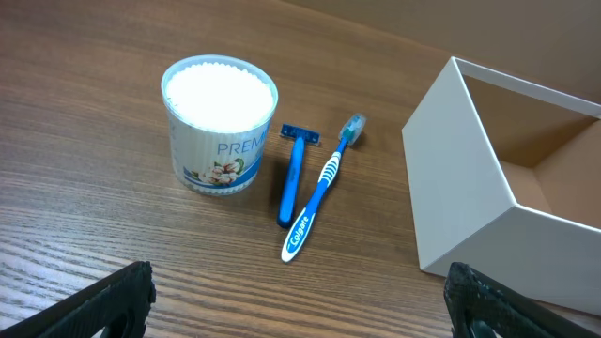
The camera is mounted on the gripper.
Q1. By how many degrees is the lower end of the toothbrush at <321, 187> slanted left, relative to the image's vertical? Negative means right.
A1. 27

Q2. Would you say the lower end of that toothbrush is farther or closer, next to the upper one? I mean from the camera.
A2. Closer.

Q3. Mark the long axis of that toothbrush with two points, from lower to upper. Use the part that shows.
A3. <284, 261> and <359, 113>

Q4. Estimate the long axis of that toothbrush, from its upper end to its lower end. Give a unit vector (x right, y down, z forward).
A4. (-0.39, 0.65, -0.65)

